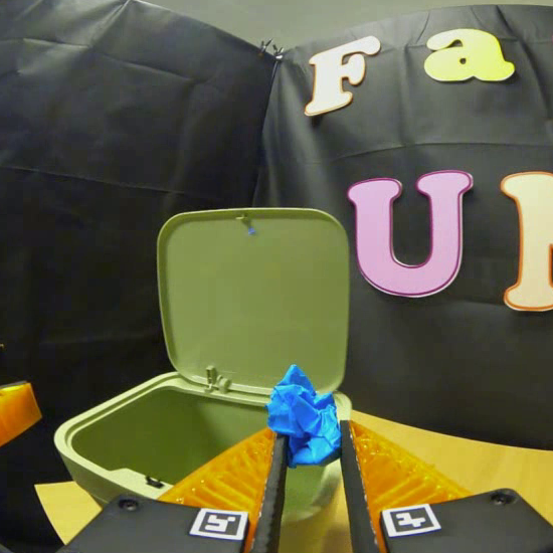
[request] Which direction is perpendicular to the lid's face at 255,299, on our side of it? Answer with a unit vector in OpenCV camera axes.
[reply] (-0.34, 0.11, -0.94)
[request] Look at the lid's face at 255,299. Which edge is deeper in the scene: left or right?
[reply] the left edge
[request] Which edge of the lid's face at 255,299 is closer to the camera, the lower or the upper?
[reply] the upper edge
